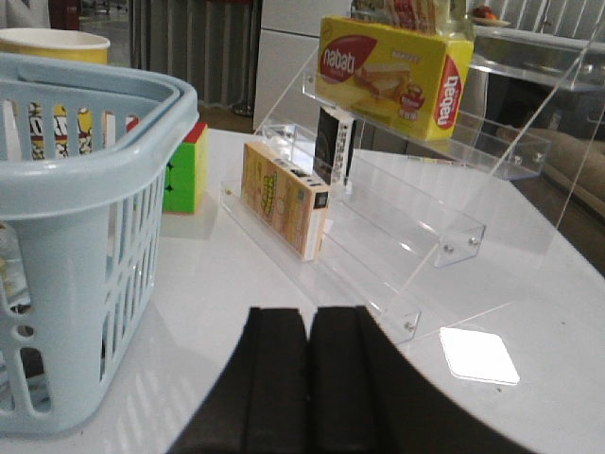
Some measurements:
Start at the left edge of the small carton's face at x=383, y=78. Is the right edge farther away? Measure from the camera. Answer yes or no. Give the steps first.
Normal (right, down, forward): [-0.84, 0.18, -0.51]
Result: No.
